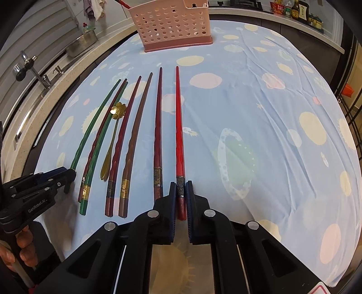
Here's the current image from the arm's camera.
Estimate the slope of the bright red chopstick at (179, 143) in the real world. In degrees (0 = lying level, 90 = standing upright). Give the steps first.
Ends: upper (177, 66); lower (182, 220)
Axis, lower to upper (right, down, forward): (-0.03, -0.86, 0.51)
Up: (-0.20, -0.48, -0.86)
Result: 1°
